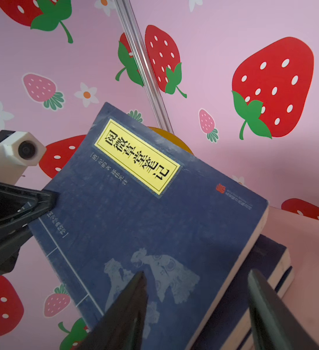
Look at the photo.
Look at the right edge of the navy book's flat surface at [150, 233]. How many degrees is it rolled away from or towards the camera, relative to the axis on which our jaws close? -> 13 degrees towards the camera.
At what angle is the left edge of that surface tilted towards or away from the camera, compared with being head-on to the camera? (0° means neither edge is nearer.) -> 25 degrees away from the camera.
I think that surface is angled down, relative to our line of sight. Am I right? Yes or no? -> No.
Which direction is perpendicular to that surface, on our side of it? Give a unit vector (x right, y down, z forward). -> x=-0.37, y=-0.46, z=-0.81
